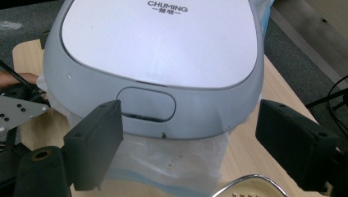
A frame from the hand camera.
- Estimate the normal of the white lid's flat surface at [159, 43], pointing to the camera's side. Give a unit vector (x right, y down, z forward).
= [0.10, -0.39, -0.92]
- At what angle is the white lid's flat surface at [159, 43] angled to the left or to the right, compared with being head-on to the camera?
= 3 degrees to the right.
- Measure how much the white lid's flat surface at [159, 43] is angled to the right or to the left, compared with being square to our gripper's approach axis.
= 7 degrees to the right.
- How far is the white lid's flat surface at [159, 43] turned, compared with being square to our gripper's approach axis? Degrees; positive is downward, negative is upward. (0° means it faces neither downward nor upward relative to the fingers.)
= -40
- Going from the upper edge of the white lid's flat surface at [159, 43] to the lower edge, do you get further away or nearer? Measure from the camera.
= Nearer.
